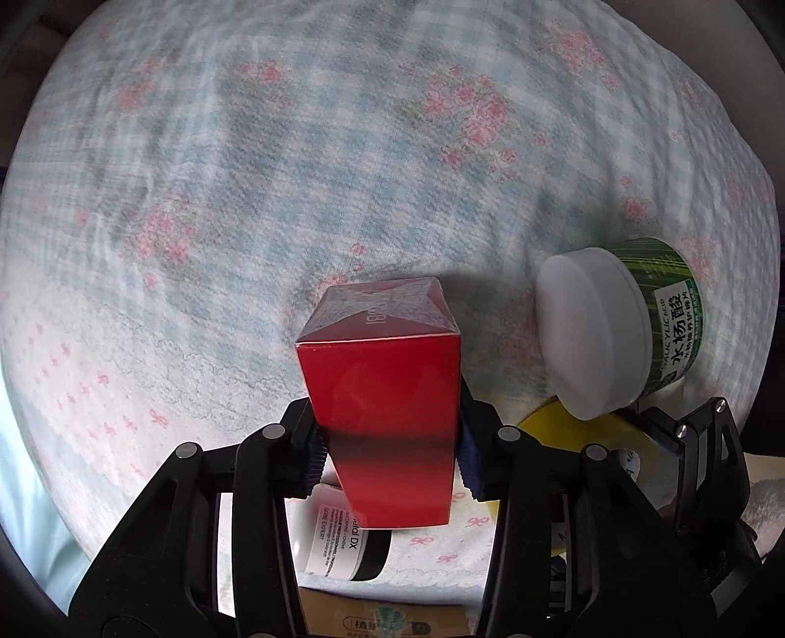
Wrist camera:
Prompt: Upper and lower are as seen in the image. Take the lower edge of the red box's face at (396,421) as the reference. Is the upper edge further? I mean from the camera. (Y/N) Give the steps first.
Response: Normal (right, down, forward): x=-0.01, y=0.36, z=-0.93
Result: N

